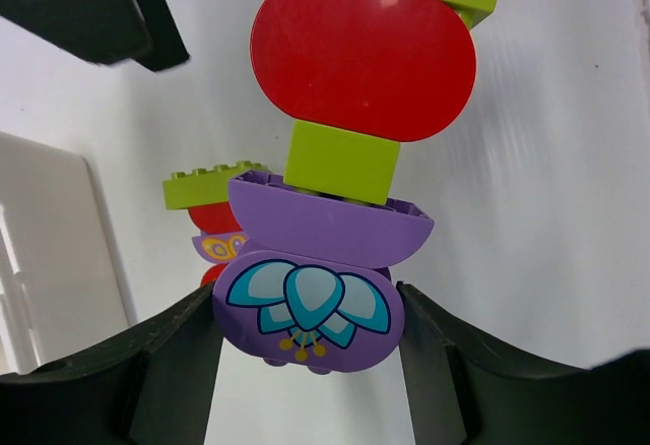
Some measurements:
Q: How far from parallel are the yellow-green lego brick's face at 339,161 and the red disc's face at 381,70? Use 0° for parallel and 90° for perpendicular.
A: 2°
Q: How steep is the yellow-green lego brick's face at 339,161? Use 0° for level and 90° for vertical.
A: 18°
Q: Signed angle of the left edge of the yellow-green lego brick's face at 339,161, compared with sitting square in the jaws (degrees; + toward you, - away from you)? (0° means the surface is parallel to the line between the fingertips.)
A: -1
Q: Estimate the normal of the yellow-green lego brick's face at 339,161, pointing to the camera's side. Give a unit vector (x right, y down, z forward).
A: x=-0.03, y=0.24, z=-0.97
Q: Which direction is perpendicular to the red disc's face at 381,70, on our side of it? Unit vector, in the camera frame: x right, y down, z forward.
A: x=0.01, y=0.25, z=-0.97
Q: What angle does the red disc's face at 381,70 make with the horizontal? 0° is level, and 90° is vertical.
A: 20°
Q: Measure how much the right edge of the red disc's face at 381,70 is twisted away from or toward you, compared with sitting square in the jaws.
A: away by 1°
